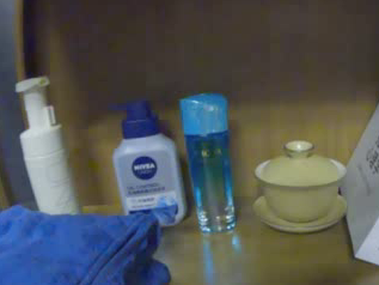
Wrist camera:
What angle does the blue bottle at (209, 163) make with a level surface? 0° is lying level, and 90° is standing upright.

88 deg

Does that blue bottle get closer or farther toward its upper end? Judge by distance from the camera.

closer

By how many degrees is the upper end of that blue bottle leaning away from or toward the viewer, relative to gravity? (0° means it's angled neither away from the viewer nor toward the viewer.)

toward the viewer by 1 deg

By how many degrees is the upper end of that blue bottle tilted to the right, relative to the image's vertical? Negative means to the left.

-6

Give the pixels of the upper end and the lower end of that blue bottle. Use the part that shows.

(203, 93) and (218, 232)

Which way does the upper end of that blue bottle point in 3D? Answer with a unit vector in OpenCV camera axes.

(-0.10, -0.95, -0.29)

